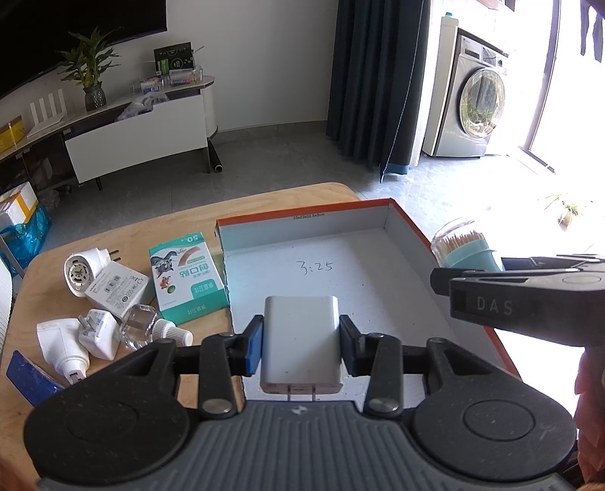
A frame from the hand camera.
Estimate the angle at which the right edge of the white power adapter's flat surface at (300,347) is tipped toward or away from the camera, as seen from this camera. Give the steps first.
Normal (right, down, forward): (-0.01, -0.67, -0.74)
Result: 1° toward.
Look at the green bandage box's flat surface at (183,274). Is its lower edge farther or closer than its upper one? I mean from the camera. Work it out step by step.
Normal (right, down, forward): (0.03, -0.74, -0.67)
Result: Closer.
